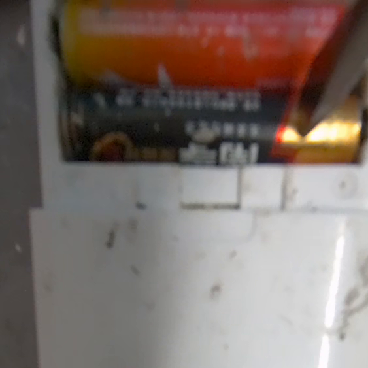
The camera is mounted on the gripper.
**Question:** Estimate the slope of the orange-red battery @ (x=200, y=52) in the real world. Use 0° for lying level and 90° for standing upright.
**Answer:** 10°

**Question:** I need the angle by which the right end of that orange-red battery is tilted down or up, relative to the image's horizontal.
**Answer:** 0°

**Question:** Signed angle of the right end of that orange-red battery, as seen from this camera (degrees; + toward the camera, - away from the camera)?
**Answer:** 3

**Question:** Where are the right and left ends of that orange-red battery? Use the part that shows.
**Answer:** (x=340, y=52) and (x=58, y=51)

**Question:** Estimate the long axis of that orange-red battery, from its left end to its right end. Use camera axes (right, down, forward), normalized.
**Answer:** (1.00, 0.00, -0.09)

